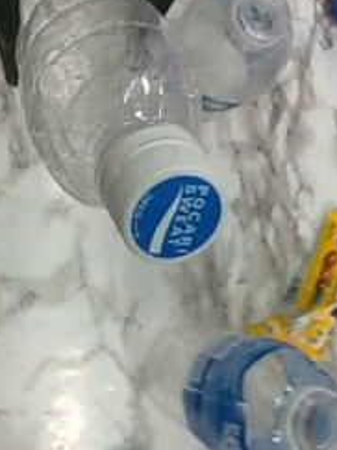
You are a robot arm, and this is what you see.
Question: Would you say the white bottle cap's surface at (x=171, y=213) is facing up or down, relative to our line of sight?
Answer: down

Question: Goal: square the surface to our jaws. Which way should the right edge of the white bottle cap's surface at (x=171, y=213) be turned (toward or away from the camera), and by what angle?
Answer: turn it toward the camera by 19 degrees

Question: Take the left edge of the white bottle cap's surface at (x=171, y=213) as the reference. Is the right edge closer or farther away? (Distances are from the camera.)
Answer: farther away

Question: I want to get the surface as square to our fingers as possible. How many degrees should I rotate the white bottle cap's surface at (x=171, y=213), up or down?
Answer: turn it down by 20 degrees

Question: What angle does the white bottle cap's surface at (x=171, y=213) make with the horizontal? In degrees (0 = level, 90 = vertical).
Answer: 45 degrees

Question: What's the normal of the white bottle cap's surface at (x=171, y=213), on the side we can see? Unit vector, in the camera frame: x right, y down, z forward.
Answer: [0.30, 0.66, -0.69]

